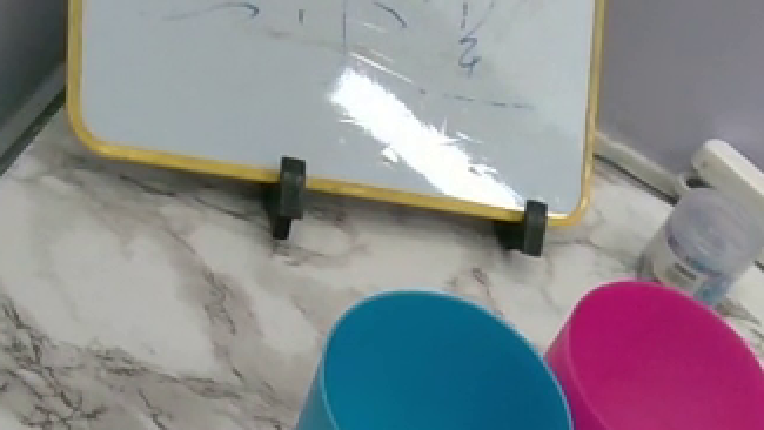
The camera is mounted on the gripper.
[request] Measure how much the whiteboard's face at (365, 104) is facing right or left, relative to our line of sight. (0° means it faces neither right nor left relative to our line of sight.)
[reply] right by 20°
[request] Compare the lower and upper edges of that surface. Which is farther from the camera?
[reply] the upper edge
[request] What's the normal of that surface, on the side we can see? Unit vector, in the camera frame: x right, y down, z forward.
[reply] x=0.34, y=-0.23, z=-0.91
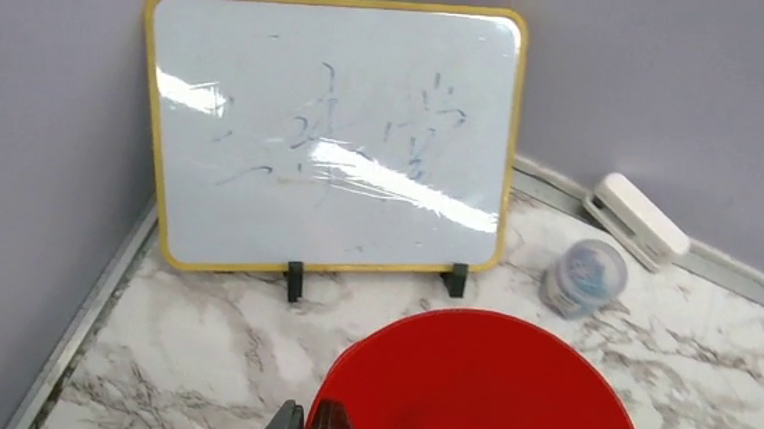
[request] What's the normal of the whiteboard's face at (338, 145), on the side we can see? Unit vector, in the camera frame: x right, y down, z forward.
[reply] x=0.18, y=0.09, z=-0.98
